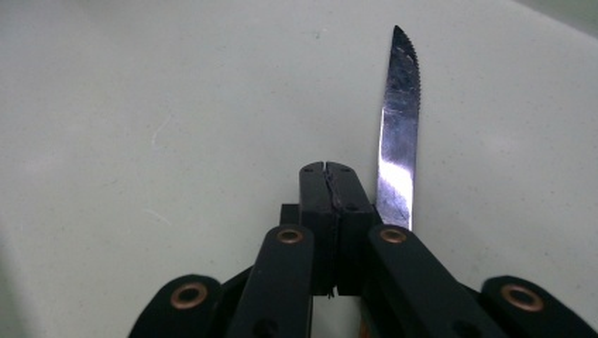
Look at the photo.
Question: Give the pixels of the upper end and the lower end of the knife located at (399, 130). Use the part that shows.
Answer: (407, 26) and (391, 226)

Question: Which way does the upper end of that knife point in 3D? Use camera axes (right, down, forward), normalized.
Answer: [0.20, -0.90, 0.40]

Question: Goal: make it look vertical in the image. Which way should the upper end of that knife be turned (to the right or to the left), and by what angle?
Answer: turn it 4° left

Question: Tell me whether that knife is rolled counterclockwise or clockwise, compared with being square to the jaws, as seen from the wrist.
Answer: CW

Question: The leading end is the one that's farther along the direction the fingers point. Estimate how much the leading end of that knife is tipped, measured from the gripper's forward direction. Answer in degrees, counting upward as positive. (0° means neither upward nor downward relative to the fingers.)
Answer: 48

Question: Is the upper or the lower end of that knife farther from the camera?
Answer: upper

